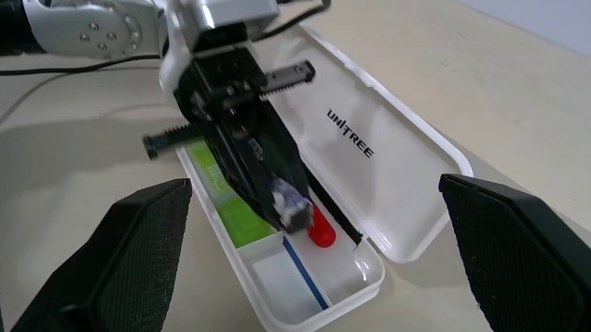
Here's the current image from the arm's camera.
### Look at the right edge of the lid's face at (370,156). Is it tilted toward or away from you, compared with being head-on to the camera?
Toward.

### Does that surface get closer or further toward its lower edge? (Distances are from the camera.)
Further.

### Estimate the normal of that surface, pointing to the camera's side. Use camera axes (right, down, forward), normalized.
(-0.82, 0.15, -0.56)

